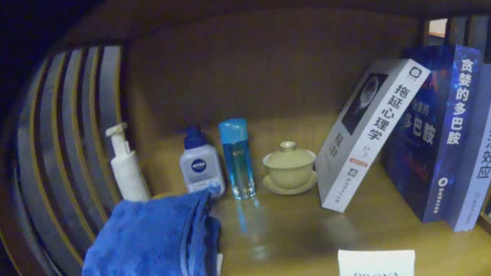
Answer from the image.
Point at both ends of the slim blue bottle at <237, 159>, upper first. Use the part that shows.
<232, 119> and <246, 200>
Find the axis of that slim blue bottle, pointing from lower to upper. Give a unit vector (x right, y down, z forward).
(-0.14, -0.94, -0.31)
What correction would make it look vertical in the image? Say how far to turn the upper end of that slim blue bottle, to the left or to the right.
Turn it 10° to the right.
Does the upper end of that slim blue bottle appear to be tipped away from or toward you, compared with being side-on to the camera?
Toward me.
